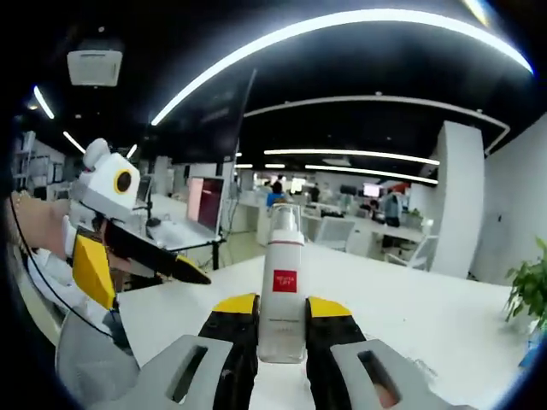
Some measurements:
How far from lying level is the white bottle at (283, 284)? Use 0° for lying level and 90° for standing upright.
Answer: 42°.
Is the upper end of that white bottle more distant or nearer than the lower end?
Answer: More distant.
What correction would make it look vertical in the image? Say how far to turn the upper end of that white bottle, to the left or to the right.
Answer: Turn it left by 1°.
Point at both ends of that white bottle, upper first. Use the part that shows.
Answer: (285, 204) and (282, 363)
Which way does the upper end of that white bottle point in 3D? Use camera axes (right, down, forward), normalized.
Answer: x=0.06, y=-0.72, z=0.69
